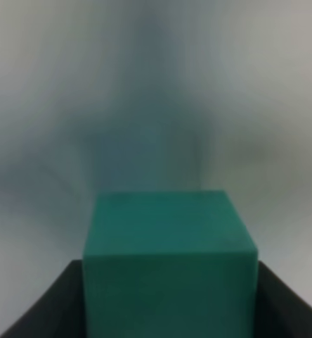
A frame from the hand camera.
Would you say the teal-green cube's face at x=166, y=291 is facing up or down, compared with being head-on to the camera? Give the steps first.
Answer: Normal (right, down, forward): x=0.14, y=0.16, z=-0.98
Result: down
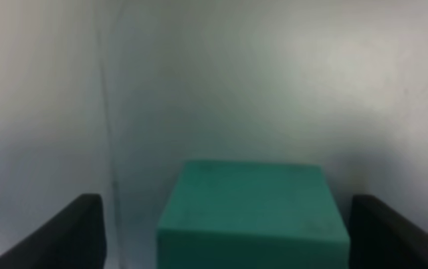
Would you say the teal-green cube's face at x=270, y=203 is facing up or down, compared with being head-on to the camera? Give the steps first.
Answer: Normal (right, down, forward): x=0.01, y=-0.91, z=-0.42
Result: up
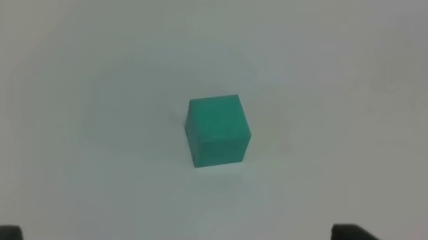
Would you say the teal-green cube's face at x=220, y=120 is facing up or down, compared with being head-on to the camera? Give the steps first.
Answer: Normal (right, down, forward): x=0.09, y=-0.55, z=-0.83
Result: up
